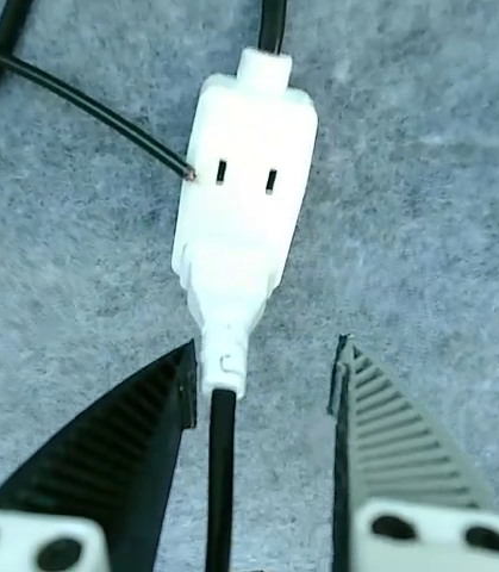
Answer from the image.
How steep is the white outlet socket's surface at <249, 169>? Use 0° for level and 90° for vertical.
21°
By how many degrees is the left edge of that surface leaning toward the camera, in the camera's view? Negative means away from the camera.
-3
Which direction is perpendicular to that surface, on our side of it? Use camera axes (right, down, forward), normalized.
x=-0.05, y=0.19, z=-0.98
